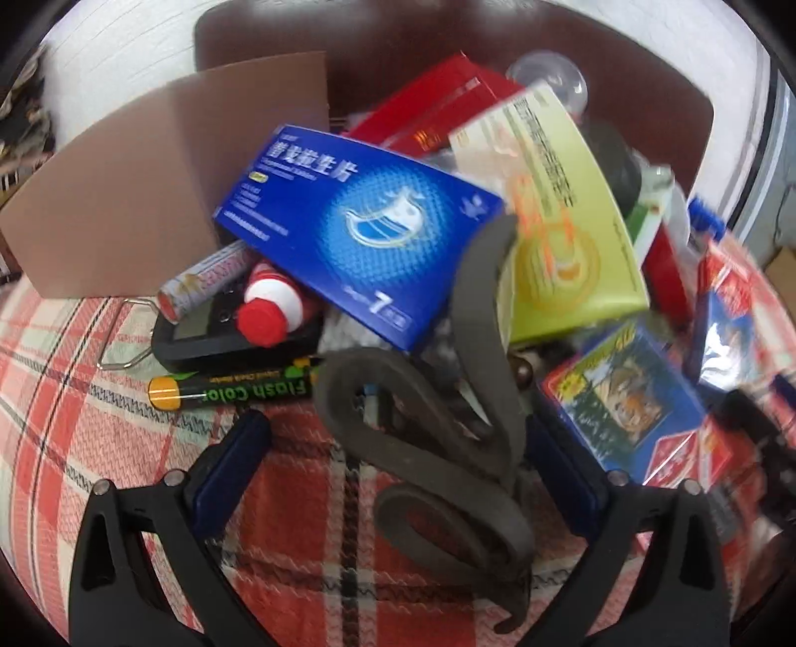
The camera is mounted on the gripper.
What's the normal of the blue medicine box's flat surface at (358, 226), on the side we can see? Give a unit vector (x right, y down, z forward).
[-0.25, -0.20, -0.95]
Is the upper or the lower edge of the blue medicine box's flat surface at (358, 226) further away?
Upper
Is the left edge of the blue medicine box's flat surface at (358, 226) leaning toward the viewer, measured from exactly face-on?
No
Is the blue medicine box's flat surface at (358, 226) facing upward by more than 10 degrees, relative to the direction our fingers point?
Yes
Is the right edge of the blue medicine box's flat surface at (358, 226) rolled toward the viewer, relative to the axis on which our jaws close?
Yes
